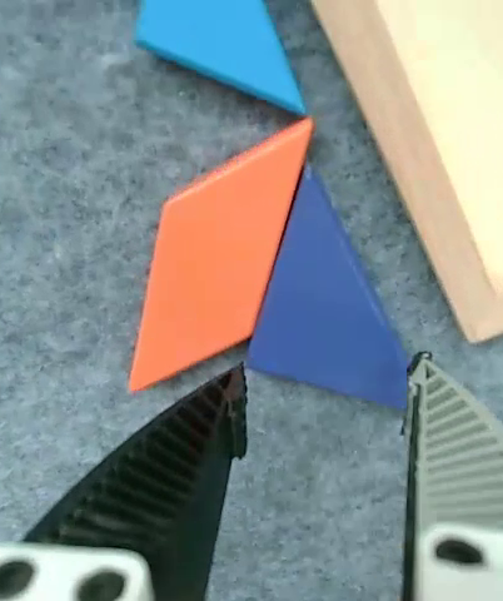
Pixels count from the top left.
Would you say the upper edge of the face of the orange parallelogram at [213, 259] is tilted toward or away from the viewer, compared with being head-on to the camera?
toward the viewer
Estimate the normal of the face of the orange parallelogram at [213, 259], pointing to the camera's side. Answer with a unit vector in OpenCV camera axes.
x=-0.07, y=0.41, z=-0.91
